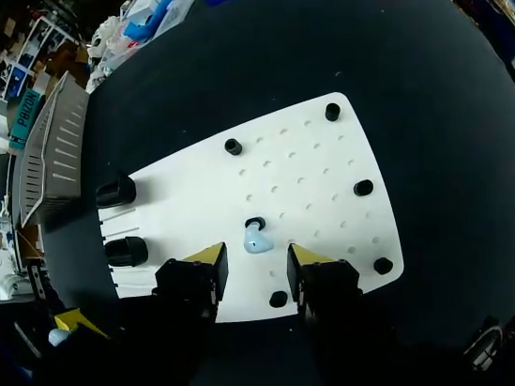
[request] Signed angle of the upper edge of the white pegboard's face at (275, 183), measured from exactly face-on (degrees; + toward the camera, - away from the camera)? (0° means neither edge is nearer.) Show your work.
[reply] Normal (right, down, forward): [-0.23, -0.06, -0.97]
Result: -6
